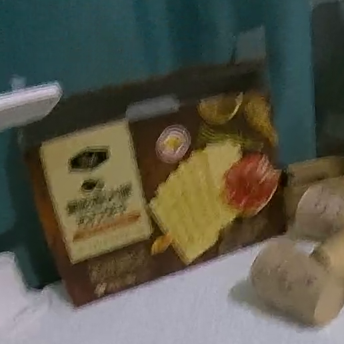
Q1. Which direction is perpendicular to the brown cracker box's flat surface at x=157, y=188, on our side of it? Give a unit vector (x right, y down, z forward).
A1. [0.24, 0.18, -0.95]

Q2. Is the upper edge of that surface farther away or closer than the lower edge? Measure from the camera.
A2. closer

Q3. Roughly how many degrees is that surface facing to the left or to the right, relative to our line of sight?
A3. to the right by 12 degrees

